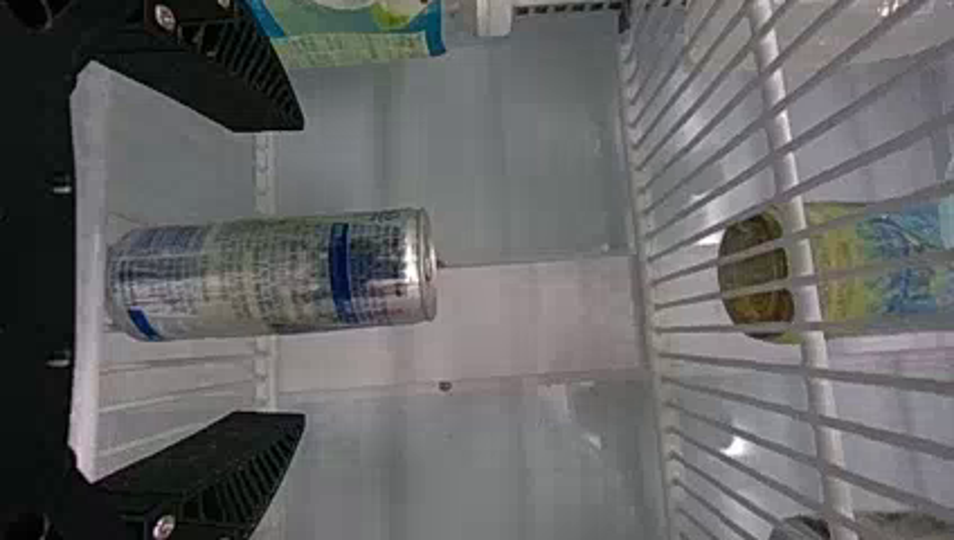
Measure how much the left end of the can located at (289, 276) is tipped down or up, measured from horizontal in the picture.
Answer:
down by 4 degrees
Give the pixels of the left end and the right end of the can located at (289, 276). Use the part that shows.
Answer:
(105, 290) and (436, 266)
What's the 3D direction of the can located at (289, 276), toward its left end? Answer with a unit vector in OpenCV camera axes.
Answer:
x=-1.00, y=0.07, z=-0.01
